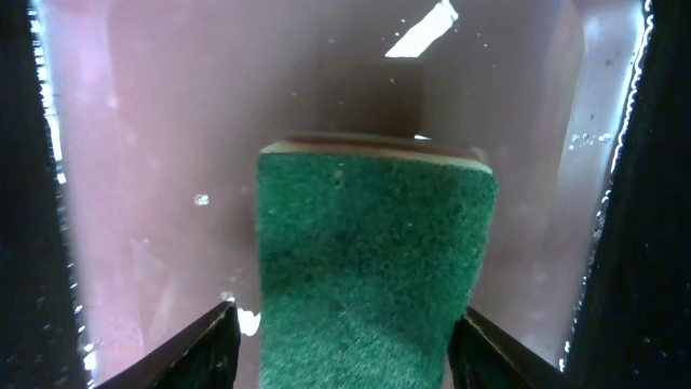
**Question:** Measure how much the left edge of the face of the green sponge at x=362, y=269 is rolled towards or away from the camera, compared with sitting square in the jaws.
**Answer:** away by 2 degrees

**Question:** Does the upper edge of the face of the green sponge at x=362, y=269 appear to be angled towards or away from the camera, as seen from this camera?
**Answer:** towards

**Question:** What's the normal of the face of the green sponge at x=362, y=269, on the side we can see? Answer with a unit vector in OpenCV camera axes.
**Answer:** x=-0.04, y=0.27, z=-0.96

